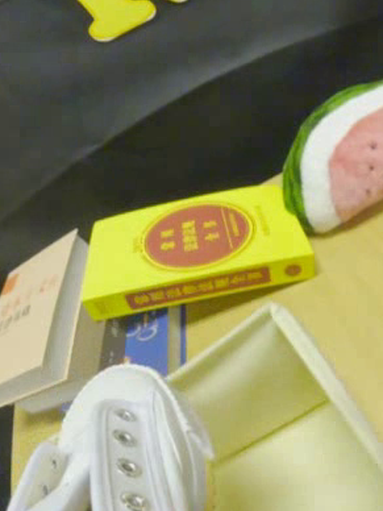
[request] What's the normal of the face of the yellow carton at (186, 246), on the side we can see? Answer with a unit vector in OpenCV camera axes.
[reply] (-0.22, -0.70, -0.68)
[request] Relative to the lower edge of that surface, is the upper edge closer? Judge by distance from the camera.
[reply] No.
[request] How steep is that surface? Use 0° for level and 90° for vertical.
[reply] 20 degrees.
